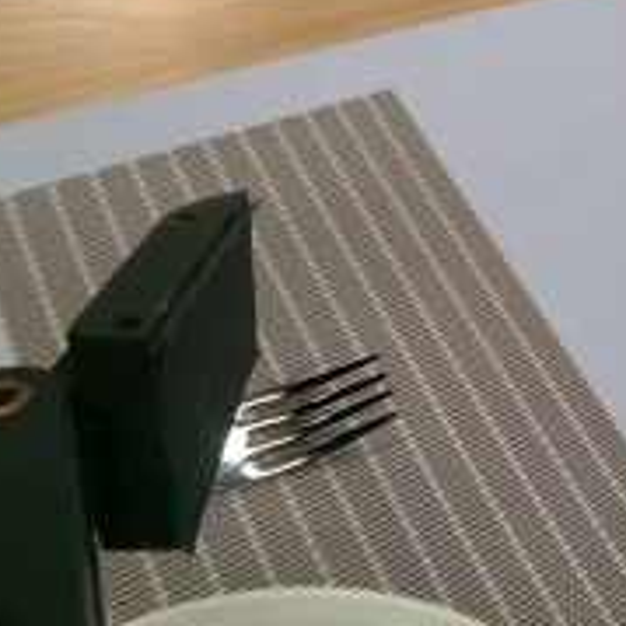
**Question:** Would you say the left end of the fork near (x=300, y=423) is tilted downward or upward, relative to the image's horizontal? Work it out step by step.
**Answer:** Ends: left (x=209, y=467); right (x=387, y=382)
Result: Downward.

